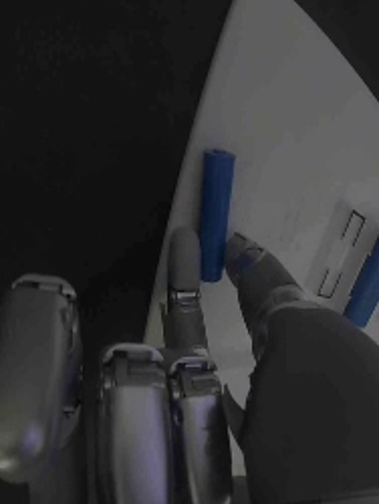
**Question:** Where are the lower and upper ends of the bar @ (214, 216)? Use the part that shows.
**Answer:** (210, 281) and (218, 149)

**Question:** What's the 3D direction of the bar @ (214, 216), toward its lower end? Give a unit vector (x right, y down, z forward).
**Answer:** x=-0.03, y=0.95, z=0.32

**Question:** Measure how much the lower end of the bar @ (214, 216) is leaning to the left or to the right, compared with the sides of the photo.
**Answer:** To the left by 4 degrees.

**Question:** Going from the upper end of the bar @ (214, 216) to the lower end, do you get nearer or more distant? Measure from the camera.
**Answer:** More distant.

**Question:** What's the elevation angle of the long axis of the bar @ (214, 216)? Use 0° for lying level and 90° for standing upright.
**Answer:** 6 degrees.

